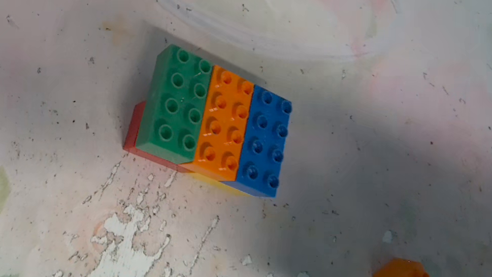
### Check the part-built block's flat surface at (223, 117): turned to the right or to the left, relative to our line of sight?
Right

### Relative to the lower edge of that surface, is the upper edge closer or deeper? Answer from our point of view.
Deeper

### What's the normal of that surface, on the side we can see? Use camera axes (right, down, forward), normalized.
(0.64, -0.10, -0.76)

